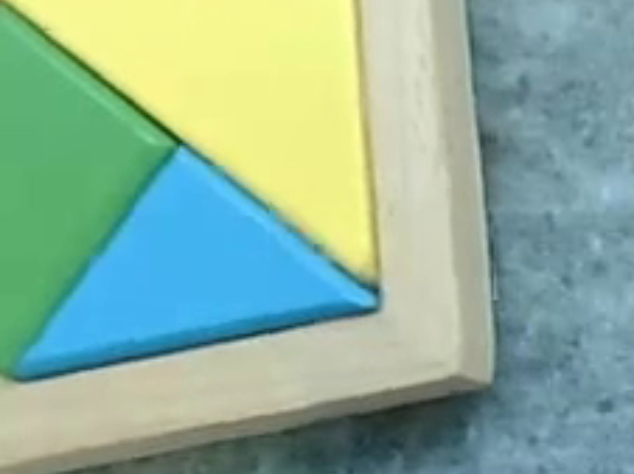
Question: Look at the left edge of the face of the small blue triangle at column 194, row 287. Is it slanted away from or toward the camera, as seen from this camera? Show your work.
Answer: Normal (right, down, forward): x=-0.54, y=-0.24, z=-0.80
Result: Away

